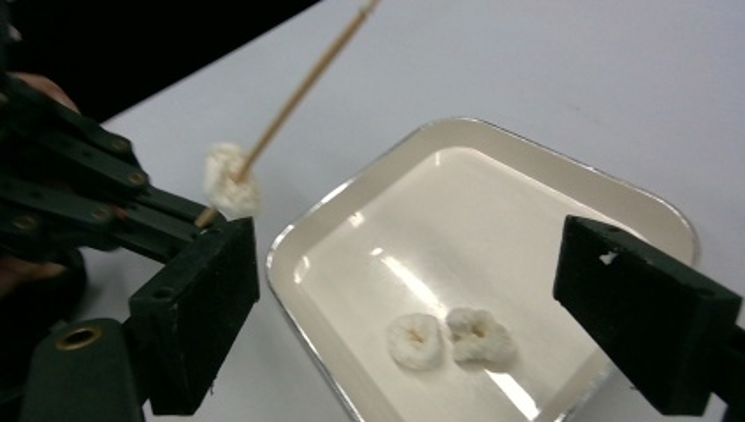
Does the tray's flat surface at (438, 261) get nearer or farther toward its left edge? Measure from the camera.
farther
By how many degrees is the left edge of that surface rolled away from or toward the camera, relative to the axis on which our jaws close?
17 deg away from the camera
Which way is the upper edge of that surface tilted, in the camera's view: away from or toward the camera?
away from the camera
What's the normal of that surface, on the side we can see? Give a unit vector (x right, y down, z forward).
(-0.29, -0.64, -0.71)
